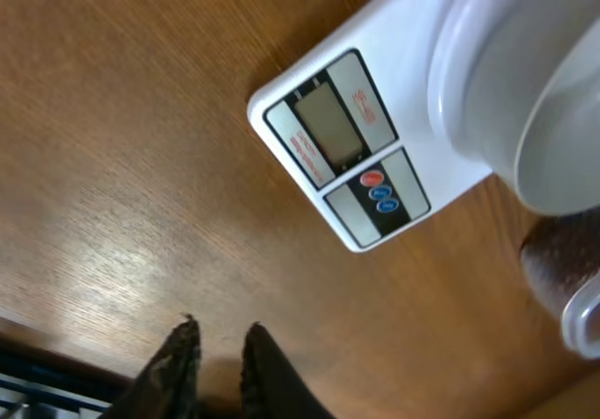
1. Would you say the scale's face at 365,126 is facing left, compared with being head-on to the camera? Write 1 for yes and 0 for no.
0
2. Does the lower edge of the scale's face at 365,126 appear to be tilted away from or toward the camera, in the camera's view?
away
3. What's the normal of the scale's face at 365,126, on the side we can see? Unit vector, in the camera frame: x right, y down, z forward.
(0.31, 0.62, -0.72)
